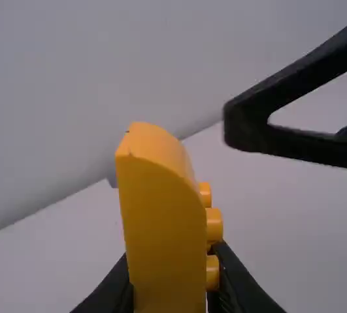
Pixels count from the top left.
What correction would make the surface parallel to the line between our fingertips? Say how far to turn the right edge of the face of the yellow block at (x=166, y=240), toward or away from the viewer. Turn it toward the viewer by 3°
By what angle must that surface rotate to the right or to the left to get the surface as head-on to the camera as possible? Turn it left by 1°
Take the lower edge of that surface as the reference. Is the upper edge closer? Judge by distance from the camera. Yep
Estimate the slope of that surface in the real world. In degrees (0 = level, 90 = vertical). 62°
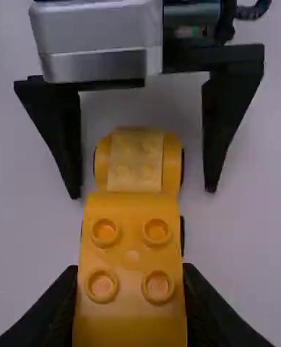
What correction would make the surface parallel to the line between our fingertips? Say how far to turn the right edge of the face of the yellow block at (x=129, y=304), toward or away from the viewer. 0°
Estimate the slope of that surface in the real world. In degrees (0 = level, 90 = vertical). 5°
